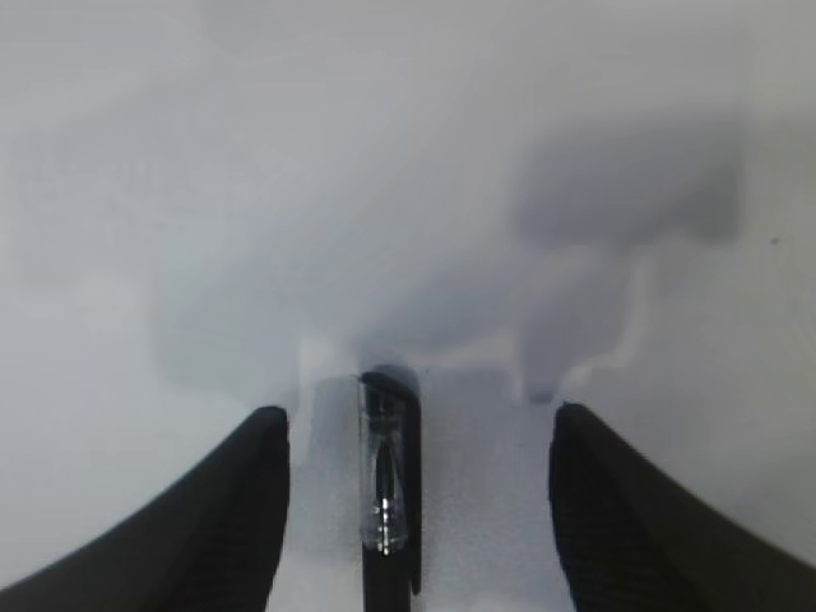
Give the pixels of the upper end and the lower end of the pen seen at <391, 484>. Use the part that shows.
<390, 372> and <392, 611>
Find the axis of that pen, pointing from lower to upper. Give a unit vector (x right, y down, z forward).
x=-0.01, y=-0.99, z=-0.14
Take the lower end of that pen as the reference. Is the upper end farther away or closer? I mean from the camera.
closer
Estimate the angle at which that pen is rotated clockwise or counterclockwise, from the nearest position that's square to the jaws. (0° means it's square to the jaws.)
counterclockwise by 1 deg
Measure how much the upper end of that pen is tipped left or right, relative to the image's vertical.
left by 1 deg
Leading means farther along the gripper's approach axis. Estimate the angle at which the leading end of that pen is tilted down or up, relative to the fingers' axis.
up by 75 deg
